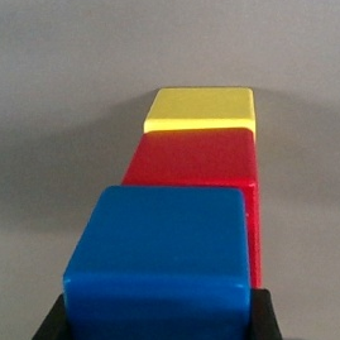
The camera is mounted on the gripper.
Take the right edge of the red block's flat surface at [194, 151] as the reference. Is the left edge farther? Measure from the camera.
yes

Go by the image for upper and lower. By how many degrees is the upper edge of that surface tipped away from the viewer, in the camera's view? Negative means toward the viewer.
61

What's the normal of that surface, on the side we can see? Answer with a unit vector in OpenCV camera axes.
(-0.09, -0.85, -0.52)

